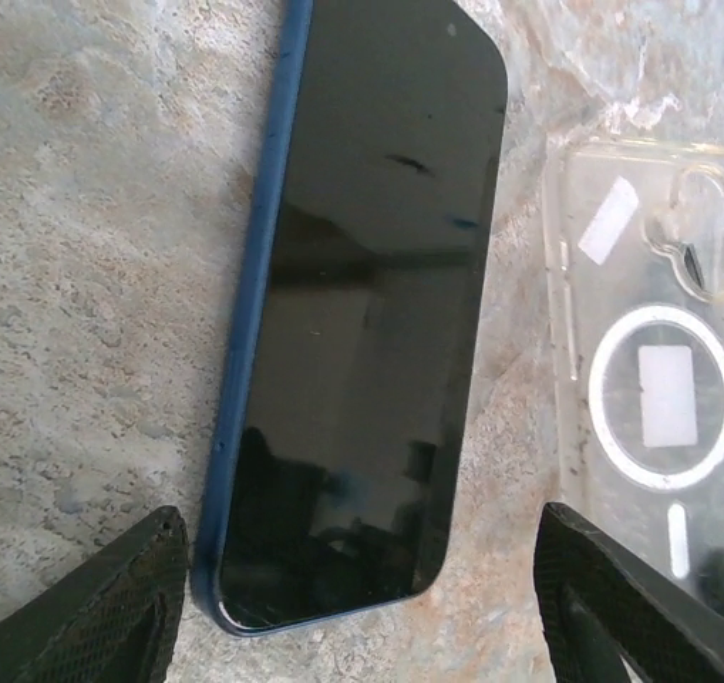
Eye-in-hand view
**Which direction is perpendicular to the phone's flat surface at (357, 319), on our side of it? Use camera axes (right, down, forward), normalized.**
(0.71, 0.04, -0.70)

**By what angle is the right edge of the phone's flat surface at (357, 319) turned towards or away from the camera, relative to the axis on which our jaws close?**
Away by 45 degrees

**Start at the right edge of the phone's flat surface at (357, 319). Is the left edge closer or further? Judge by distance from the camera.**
Closer

